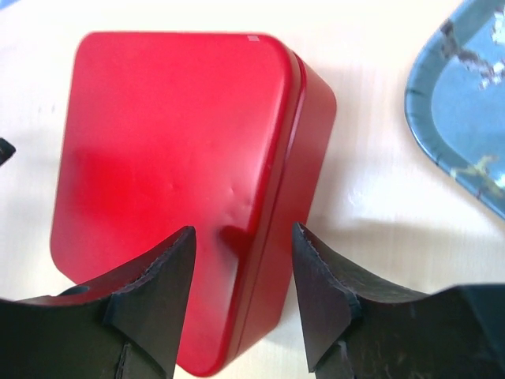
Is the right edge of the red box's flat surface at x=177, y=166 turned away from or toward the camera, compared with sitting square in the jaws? toward
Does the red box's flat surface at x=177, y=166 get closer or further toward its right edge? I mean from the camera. closer
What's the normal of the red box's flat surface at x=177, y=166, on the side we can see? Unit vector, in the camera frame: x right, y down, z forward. [-0.53, -0.01, -0.85]
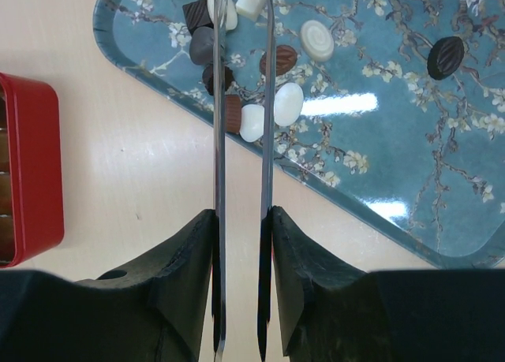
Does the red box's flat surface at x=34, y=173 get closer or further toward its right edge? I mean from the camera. further
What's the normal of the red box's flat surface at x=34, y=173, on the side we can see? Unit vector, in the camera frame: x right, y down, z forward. [1.00, 0.04, -0.09]
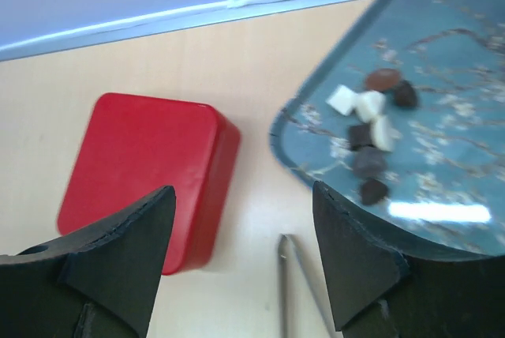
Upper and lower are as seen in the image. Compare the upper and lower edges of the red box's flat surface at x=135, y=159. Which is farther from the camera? upper
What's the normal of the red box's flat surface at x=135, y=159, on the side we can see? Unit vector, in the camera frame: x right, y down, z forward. [-0.31, -0.17, -0.93]
